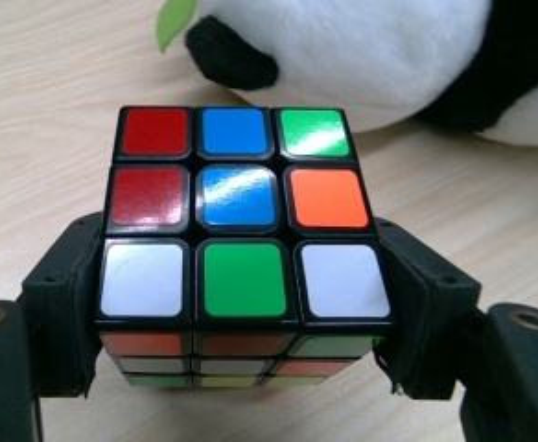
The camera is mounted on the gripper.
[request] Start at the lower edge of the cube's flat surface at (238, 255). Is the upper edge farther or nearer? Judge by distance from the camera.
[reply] farther
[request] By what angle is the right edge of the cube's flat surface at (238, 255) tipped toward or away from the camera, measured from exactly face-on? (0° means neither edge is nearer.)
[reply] away by 7 degrees
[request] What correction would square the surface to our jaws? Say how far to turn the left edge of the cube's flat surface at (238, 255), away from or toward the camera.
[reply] turn it away from the camera by 1 degree
